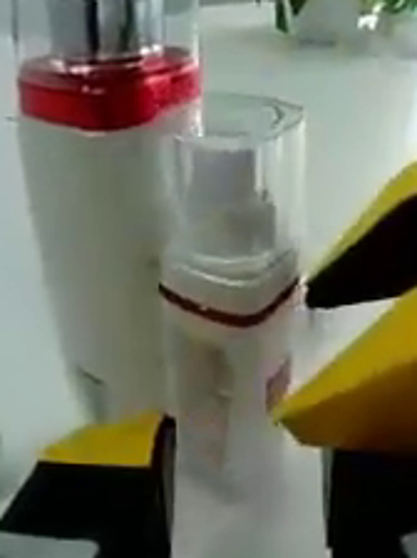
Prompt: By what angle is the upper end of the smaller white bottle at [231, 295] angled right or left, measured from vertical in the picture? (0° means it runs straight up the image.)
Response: 4 degrees right

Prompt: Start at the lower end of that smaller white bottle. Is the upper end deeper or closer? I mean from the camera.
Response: closer

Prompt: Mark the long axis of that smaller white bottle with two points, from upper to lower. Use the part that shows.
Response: [244, 96] and [218, 491]

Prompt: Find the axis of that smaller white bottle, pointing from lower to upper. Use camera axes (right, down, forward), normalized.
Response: (0.04, -0.84, -0.54)

